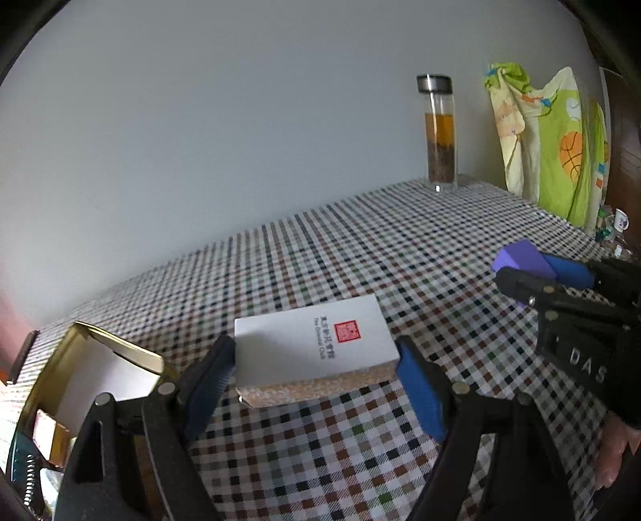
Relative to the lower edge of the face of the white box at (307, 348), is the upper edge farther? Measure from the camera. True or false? true
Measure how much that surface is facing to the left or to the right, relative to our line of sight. 9° to the left
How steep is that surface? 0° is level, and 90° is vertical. 10°
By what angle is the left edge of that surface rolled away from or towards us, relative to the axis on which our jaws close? 8° away from us
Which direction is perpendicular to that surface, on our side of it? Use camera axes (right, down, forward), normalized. x=-0.11, y=-0.72, z=-0.69
